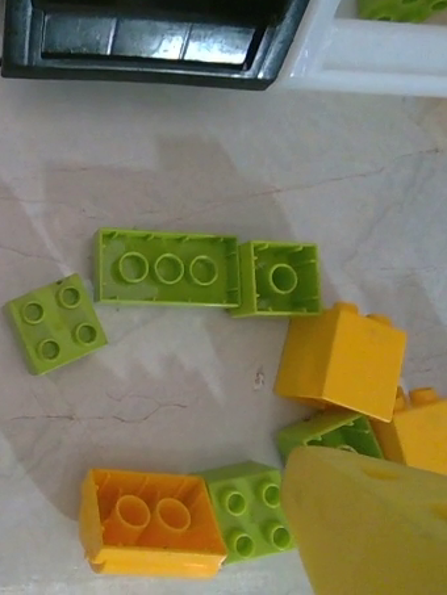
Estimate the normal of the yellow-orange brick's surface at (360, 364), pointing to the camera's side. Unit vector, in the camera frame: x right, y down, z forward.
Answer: x=0.49, y=-0.12, z=-0.86
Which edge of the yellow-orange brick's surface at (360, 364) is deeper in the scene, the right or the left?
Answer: The right edge
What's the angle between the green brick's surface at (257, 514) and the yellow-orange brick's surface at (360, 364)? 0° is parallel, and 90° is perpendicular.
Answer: 5°
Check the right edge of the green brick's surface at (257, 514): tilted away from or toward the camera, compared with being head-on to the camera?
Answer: Away from the camera
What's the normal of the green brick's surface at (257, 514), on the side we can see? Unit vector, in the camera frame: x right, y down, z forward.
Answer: x=0.40, y=-0.13, z=-0.91
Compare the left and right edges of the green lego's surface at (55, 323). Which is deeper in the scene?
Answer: The right edge
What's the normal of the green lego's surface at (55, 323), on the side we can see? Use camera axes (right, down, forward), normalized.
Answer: x=0.45, y=-0.12, z=-0.89
